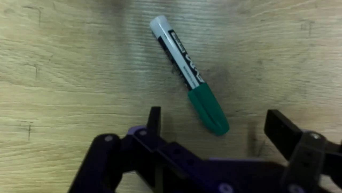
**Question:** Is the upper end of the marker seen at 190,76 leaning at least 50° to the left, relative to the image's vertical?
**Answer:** No

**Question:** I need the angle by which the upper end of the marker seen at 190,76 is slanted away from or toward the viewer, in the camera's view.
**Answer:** 5° away

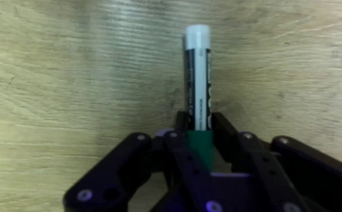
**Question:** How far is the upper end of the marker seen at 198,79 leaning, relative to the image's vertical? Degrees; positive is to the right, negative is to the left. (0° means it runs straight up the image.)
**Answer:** -3

